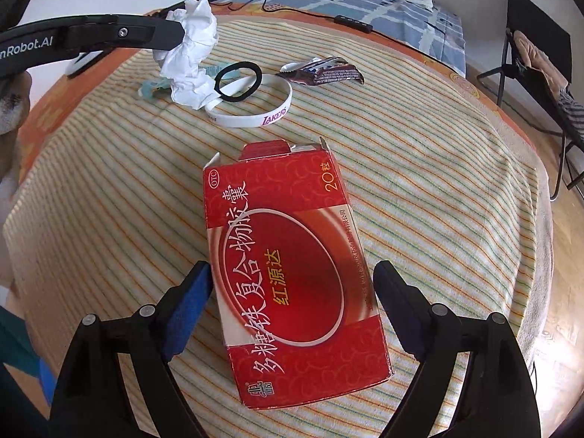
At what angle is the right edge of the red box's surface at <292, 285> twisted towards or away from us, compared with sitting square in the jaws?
0 deg.

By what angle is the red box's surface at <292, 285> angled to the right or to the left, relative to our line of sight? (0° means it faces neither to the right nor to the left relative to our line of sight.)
0 deg.

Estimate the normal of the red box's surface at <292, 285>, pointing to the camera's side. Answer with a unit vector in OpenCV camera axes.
[0.00, -0.36, -0.93]

